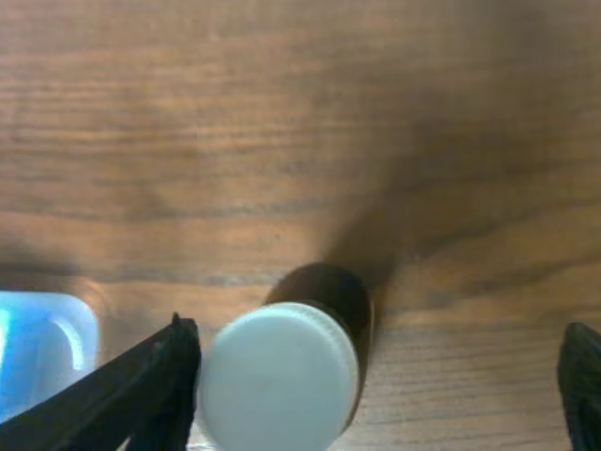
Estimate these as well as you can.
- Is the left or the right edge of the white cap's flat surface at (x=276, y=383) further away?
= The left edge
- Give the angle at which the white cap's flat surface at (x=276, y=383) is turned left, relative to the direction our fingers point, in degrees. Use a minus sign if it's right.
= 2
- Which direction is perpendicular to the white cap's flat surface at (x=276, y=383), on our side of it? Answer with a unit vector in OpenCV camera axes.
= [-0.20, -0.15, -0.97]
